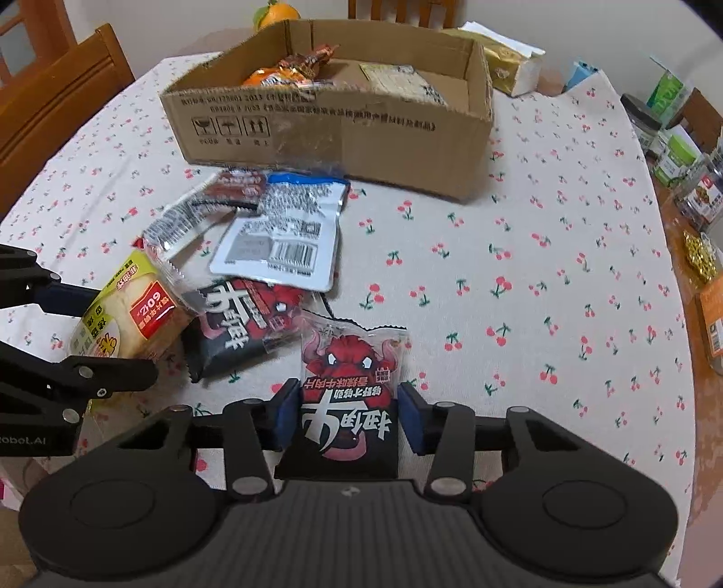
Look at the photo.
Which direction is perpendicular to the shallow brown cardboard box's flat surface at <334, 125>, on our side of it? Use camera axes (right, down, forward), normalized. (-0.22, 0.85, -0.48)
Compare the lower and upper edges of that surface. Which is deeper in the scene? The lower edge
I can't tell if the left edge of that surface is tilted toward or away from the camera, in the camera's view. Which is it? Away from the camera
